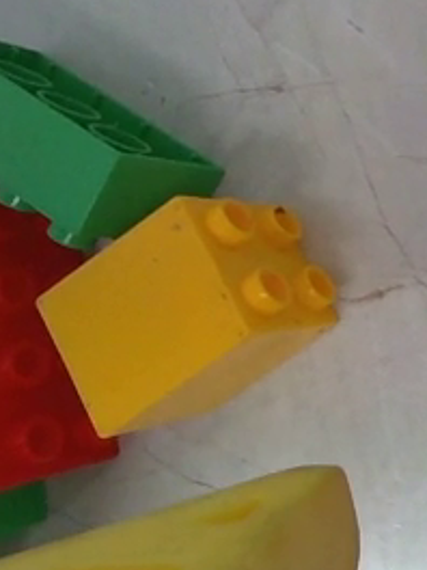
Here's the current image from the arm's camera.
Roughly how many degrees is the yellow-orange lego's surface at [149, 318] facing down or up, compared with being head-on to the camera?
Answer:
3 degrees down
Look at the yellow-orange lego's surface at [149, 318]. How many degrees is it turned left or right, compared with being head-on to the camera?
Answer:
41 degrees left
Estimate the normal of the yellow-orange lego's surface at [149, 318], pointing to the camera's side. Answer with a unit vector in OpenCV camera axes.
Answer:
[-0.62, 0.01, -0.79]
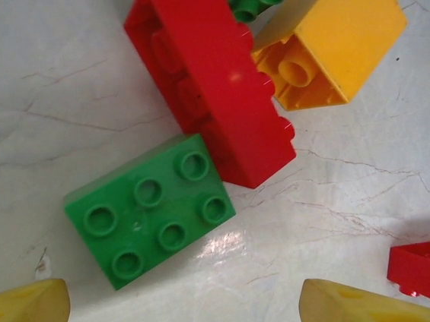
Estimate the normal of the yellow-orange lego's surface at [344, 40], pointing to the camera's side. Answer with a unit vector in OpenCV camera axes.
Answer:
[0.44, 0.07, -0.90]
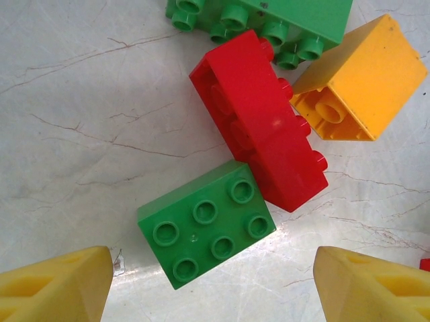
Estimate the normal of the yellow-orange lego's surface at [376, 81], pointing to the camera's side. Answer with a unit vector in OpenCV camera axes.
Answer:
[0.26, 0.08, -0.96]
